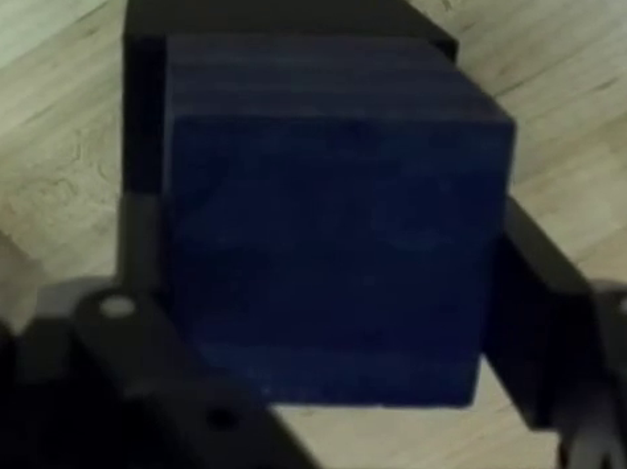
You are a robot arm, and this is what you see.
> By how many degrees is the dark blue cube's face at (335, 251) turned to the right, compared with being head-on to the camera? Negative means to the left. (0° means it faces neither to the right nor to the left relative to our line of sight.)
8
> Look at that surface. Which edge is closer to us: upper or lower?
the upper edge
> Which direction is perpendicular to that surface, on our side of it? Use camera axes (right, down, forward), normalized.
[0.11, 0.34, -0.94]
